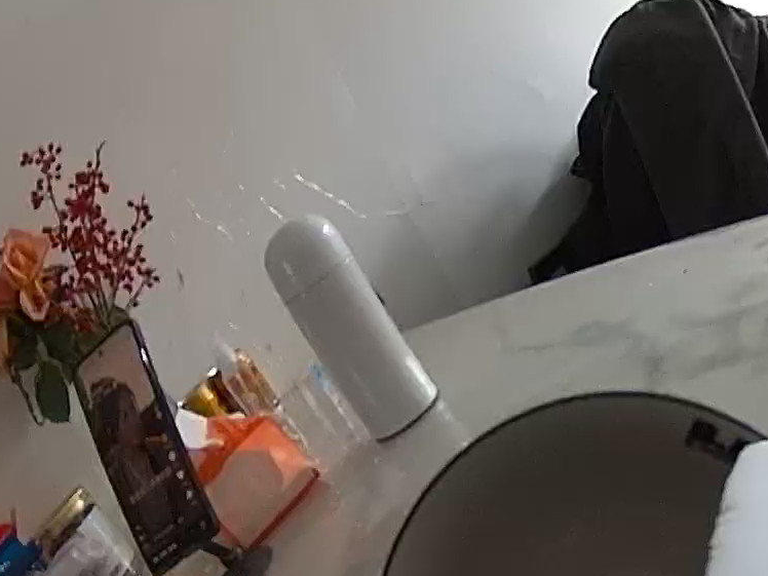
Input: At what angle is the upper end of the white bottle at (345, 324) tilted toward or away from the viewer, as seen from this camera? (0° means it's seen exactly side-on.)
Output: 7 deg toward
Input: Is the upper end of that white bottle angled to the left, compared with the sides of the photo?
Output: yes
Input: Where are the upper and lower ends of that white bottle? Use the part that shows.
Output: (286, 221) and (409, 425)
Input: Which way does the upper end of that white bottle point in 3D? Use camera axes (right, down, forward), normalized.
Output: x=-0.53, y=-0.84, z=-0.10
